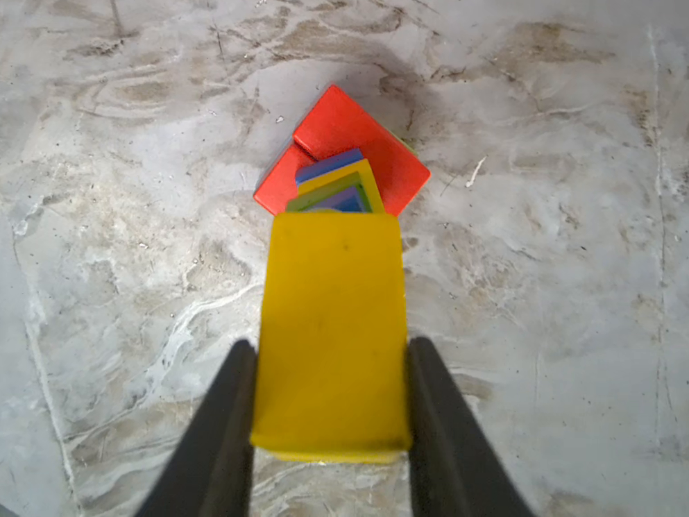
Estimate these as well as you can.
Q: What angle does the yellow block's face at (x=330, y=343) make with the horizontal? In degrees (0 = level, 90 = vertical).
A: 44°
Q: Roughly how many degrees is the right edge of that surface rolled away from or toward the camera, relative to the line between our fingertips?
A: 1° toward the camera
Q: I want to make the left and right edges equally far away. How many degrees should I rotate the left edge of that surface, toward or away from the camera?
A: 0°
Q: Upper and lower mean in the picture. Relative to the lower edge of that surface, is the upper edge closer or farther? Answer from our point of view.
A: farther
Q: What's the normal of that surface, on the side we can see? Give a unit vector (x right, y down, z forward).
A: x=0.02, y=-0.35, z=-0.93
